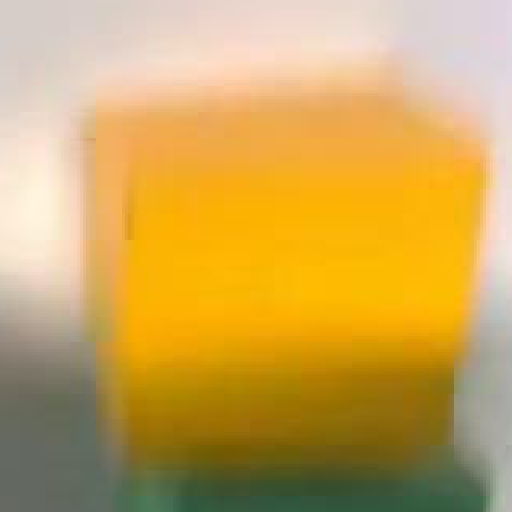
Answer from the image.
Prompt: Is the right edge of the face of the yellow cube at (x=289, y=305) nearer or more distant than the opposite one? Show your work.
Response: Normal (right, down, forward): (0.23, 0.29, -0.93)
Result: more distant

